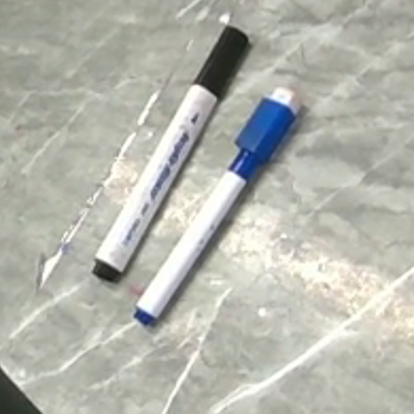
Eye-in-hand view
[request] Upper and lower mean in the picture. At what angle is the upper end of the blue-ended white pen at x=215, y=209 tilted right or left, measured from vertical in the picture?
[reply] right by 33°
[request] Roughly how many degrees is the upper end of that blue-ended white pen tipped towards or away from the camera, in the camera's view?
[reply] away from the camera by 5°
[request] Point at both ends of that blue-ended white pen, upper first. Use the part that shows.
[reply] x=293, y=91 and x=140, y=322
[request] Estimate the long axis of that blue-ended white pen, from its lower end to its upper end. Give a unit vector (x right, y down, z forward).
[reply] x=0.53, y=-0.84, z=0.09
